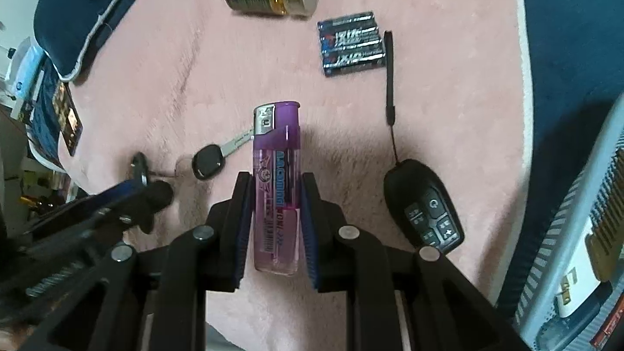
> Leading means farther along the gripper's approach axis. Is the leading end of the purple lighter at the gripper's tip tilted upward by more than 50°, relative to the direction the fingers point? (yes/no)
Yes
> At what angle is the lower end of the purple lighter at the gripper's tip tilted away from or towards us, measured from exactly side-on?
5° away from us
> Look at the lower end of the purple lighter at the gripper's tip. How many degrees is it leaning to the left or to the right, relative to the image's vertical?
0°
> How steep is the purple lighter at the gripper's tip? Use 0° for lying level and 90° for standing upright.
8°
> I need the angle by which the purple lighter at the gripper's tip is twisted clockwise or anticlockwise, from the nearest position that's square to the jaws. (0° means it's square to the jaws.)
0°
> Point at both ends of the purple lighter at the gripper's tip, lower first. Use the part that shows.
(x=276, y=274) and (x=276, y=101)
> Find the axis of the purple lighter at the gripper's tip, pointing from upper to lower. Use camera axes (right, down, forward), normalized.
(0.01, 1.00, 0.03)
